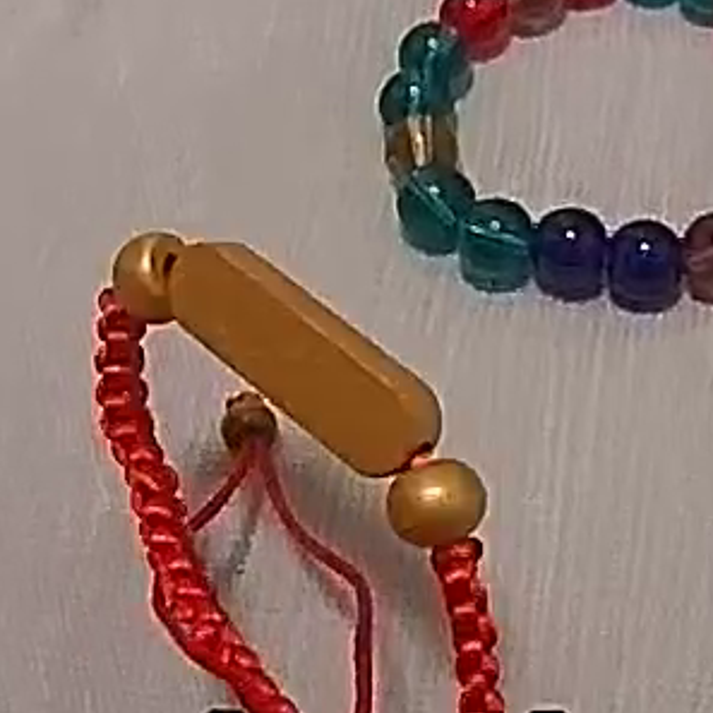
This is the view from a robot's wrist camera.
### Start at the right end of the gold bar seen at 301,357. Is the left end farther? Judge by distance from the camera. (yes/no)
yes

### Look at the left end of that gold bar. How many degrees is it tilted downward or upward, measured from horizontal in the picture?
up by 39°

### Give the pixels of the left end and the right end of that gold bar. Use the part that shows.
177,256 and 425,457

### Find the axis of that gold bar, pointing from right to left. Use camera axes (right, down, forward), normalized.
[-0.70, -0.56, 0.44]

